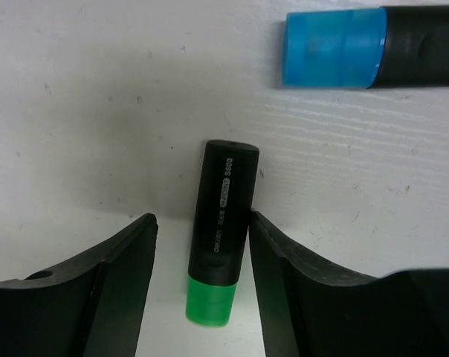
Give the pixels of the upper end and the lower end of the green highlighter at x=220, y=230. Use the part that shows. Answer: x=233, y=141 and x=206, y=326
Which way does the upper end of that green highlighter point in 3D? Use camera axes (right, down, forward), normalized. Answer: x=0.13, y=-0.93, z=-0.33
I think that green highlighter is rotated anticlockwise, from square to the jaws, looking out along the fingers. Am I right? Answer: nope
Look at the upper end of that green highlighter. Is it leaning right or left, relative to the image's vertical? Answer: right
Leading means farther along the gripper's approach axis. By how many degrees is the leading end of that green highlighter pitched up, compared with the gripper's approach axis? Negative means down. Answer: 60
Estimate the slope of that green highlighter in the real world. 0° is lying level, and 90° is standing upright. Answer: 5°
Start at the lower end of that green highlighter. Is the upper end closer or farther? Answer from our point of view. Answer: closer
